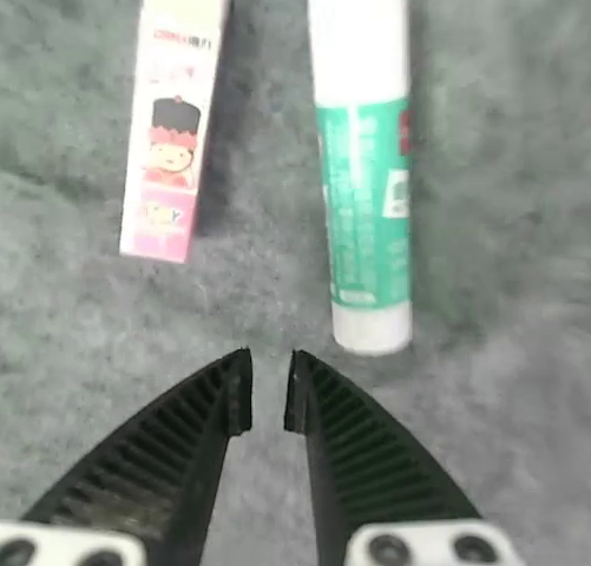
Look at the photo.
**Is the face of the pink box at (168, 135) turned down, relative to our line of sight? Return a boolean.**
True

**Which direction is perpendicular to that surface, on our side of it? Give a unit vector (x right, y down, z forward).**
x=0.02, y=0.42, z=-0.91

